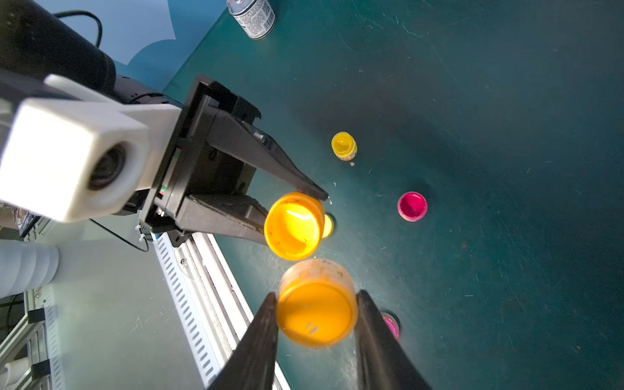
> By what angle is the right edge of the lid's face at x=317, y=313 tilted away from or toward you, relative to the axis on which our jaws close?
0°
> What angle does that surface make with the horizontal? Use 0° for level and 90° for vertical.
36°
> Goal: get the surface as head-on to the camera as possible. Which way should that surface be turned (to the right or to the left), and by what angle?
turn it left by 1°
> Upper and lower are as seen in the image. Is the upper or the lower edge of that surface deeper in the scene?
lower
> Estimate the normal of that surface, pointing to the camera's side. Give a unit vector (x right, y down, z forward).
(-0.01, 0.34, -0.94)
